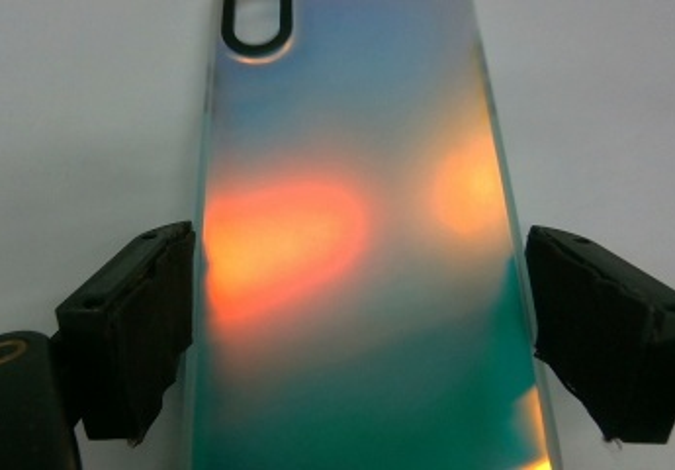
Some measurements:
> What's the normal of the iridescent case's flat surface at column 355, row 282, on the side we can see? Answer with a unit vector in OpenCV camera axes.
(0.01, -0.28, -0.96)
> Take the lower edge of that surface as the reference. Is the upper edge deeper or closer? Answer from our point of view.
deeper
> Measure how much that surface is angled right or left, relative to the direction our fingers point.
2° left
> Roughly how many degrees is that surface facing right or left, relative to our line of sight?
3° right
